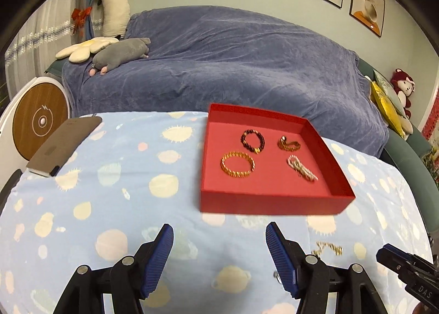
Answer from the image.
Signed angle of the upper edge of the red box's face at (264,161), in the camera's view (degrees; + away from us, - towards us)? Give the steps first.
Normal (right, down, forward): x=0.10, y=-0.74, z=-0.66
Result: 49
